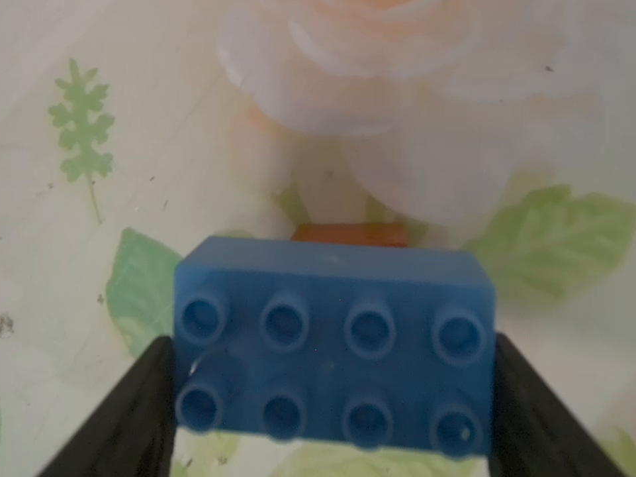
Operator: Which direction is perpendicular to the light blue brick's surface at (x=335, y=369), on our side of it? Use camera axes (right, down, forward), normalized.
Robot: (-0.09, 0.23, -0.97)
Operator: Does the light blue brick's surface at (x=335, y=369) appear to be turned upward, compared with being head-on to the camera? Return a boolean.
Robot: false
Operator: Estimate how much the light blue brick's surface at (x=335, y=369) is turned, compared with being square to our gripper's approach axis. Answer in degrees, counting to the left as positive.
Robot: 4
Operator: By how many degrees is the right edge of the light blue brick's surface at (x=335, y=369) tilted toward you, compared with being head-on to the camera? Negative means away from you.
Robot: 4
